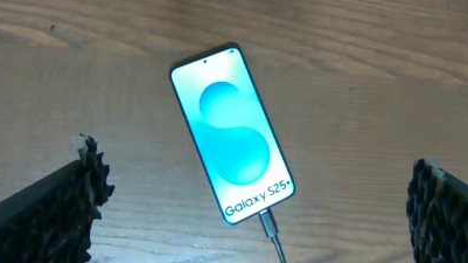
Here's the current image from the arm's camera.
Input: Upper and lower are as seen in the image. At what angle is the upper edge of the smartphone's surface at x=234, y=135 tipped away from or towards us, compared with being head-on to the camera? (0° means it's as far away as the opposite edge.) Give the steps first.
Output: Normal (right, down, forward): [0.14, 0.02, -0.99]
Result: towards us by 2 degrees
